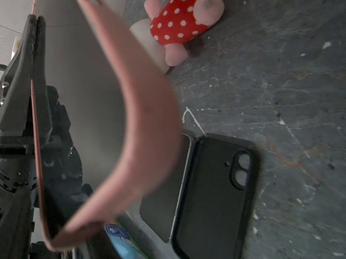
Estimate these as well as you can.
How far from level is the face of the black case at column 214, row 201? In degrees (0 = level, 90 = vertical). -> 2°
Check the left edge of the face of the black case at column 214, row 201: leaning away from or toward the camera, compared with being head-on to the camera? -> away
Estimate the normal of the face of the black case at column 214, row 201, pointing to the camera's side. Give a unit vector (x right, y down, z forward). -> [-0.72, -0.23, -0.66]
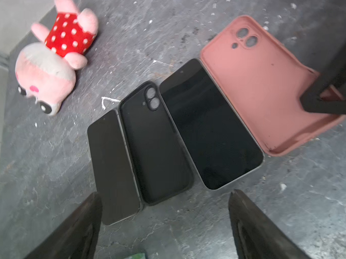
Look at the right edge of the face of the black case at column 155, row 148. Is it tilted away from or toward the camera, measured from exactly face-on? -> toward
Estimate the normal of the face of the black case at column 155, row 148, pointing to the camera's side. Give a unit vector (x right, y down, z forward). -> [-0.41, -0.17, -0.90]
